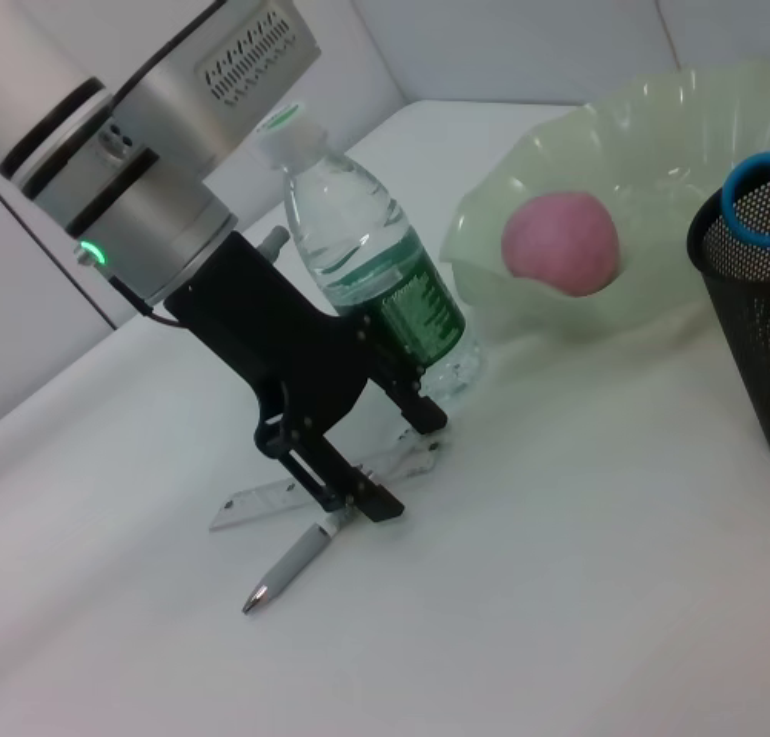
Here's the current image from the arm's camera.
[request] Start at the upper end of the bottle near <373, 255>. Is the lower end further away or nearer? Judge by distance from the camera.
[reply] Further away.
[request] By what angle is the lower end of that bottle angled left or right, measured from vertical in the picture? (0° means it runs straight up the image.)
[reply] 37 degrees right.
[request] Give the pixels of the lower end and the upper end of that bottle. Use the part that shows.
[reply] <471, 384> and <269, 118>
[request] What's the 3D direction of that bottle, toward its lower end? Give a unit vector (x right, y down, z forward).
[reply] [0.59, 0.74, 0.33]
